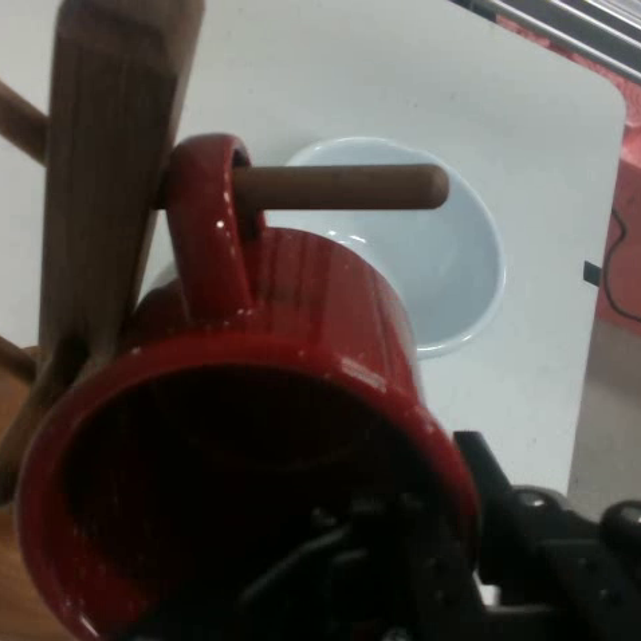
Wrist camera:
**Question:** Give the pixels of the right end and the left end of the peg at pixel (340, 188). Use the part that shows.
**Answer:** (448, 185) and (234, 191)

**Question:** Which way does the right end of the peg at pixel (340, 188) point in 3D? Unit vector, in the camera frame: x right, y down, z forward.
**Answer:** (0.96, 0.02, -0.26)

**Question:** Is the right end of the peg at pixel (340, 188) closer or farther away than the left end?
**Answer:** closer

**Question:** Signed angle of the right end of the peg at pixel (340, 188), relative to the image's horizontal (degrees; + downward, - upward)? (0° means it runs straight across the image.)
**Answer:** -2

